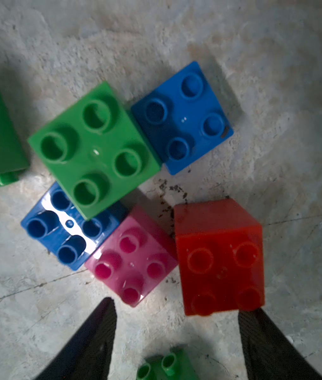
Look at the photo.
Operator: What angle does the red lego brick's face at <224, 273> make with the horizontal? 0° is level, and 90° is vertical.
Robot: 3 degrees
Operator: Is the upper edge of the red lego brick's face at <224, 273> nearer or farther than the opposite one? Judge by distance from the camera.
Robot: nearer
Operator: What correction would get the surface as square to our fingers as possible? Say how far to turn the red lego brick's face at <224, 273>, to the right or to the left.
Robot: turn it 1 degree to the left
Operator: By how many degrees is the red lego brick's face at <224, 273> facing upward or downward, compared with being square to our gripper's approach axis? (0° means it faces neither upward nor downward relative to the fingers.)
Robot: 17 degrees upward
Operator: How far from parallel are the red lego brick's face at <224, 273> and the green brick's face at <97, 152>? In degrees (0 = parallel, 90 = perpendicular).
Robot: 6 degrees
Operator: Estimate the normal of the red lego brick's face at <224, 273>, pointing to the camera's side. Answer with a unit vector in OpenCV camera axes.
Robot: (-0.05, 0.18, -0.98)
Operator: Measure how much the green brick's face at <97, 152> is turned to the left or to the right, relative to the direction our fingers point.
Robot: 6 degrees to the right
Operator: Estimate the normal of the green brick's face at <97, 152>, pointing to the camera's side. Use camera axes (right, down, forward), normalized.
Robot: (0.05, 0.22, -0.97)
